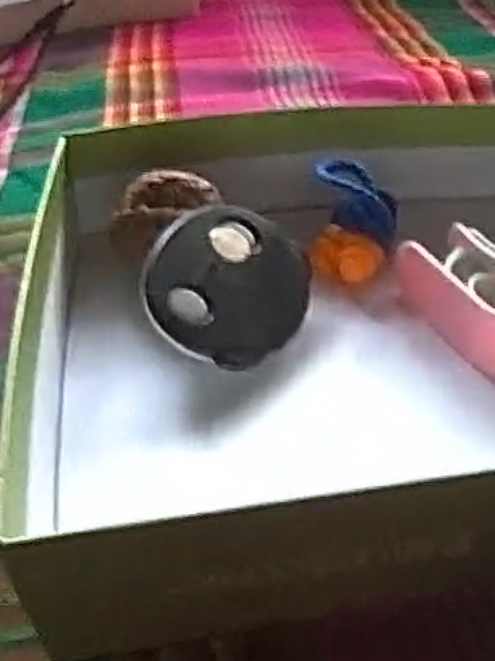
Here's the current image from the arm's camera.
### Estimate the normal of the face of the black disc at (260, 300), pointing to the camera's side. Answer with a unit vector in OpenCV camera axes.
[0.27, -0.49, -0.83]

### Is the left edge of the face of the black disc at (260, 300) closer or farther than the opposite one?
closer

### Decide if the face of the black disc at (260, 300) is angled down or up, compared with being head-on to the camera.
up

